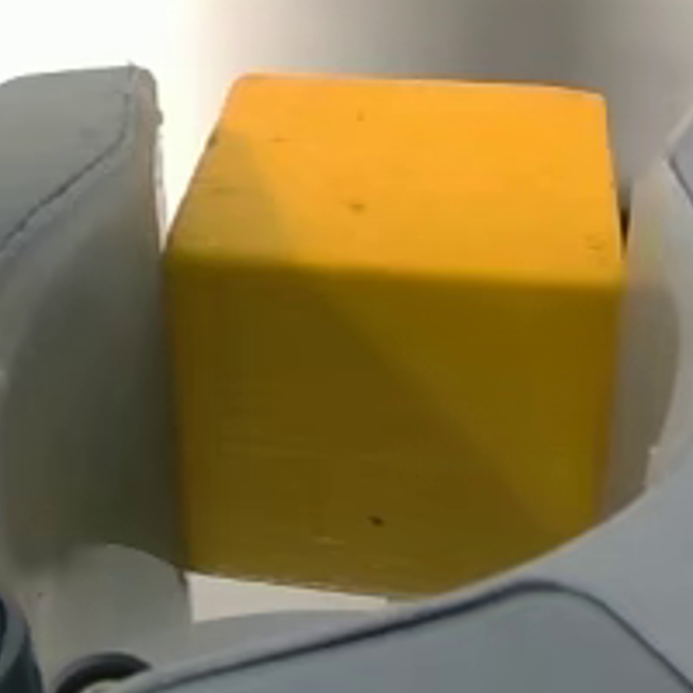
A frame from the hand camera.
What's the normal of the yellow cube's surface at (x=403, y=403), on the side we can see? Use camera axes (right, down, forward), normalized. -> x=-0.14, y=0.51, z=-0.85
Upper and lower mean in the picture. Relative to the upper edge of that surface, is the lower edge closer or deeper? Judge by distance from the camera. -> deeper
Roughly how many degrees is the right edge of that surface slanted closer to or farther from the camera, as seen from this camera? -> closer by 7°
